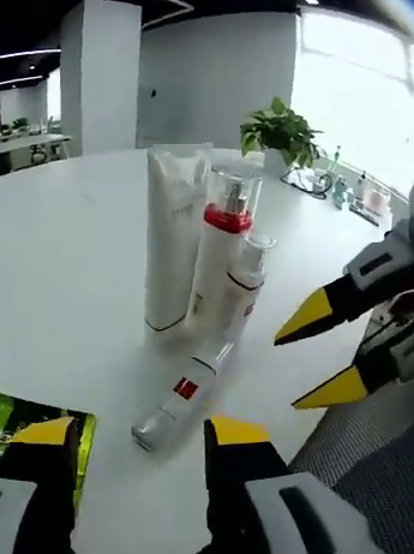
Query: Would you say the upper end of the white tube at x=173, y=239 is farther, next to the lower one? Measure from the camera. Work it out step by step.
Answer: Ends: upper x=180, y=142; lower x=163, y=337
Axis, lower to upper (right, down, forward): (0.17, -0.82, -0.54)
Result: no
